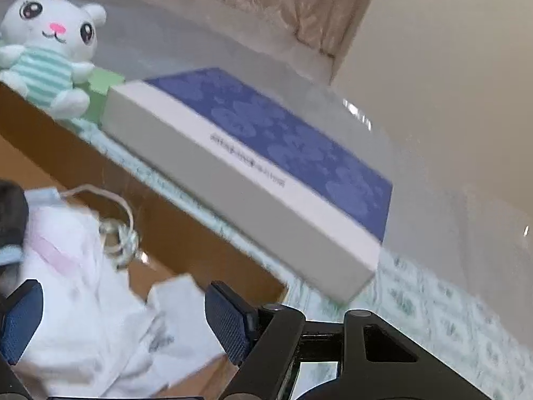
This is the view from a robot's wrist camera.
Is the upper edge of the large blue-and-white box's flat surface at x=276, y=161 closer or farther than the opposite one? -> Farther
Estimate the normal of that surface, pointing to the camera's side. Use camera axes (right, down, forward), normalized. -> x=0.46, y=-0.74, z=-0.49
